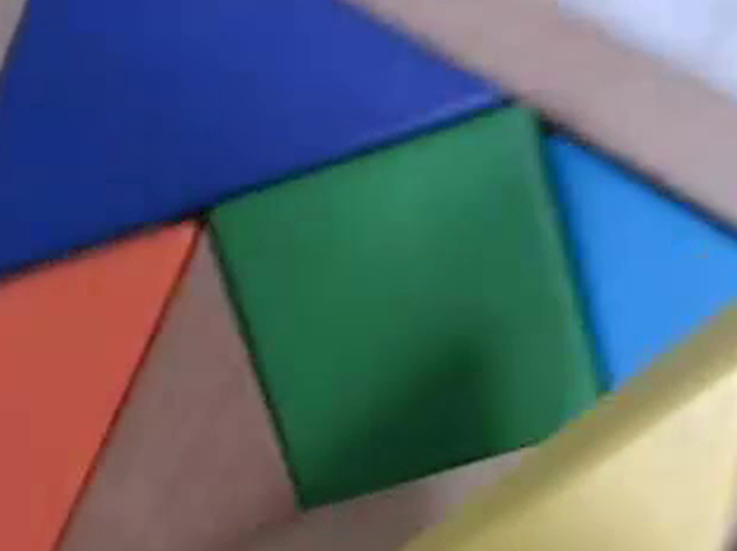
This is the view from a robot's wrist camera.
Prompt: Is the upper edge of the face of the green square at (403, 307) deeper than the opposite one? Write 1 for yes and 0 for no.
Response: 0

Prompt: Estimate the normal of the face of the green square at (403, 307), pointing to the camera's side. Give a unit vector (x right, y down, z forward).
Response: x=-0.01, y=0.12, z=-0.99

